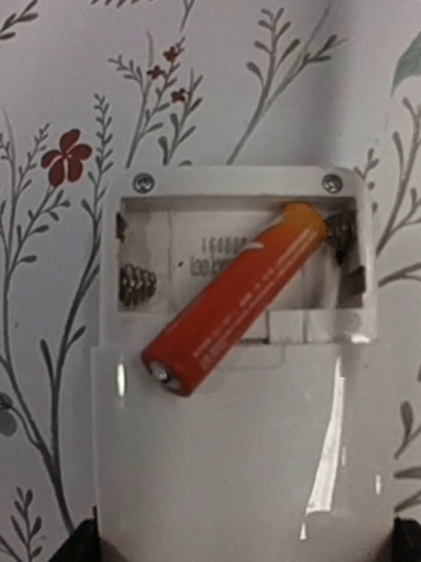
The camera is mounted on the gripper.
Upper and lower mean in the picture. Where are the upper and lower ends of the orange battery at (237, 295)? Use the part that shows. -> (316, 210) and (158, 381)
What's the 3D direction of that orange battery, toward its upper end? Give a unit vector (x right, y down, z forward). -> x=0.66, y=-0.68, z=0.32
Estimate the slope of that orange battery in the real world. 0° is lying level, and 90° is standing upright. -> 19°
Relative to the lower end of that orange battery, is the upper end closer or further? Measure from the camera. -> further
